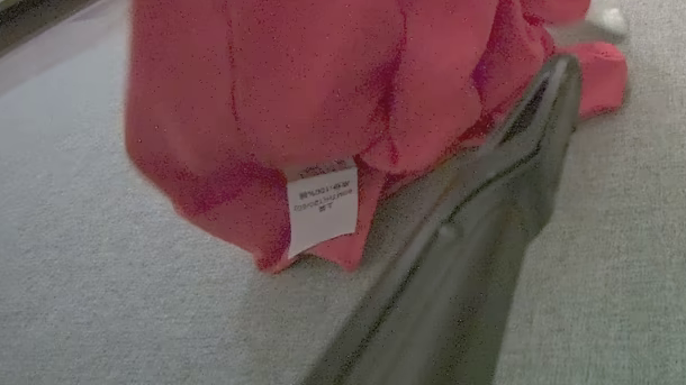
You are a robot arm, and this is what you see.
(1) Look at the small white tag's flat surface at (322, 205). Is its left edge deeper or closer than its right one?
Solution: Deeper.
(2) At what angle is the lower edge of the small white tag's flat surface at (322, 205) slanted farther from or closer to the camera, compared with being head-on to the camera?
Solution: Farther by 4°.
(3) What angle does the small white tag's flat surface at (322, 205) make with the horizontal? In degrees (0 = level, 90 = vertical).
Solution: 52°.
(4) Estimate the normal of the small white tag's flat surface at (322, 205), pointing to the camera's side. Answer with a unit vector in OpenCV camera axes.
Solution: (-0.14, 0.05, -0.99)
